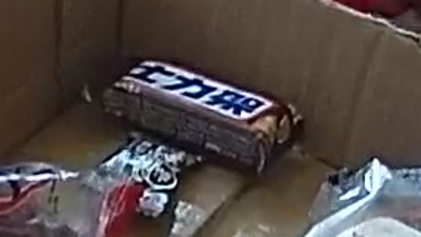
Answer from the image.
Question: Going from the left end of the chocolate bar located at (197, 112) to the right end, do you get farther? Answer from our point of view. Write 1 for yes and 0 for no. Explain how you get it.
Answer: Ends: right (292, 145); left (101, 80)
Axis, left to right (right, down, forward): x=0.90, y=0.31, z=-0.30
Result: 0

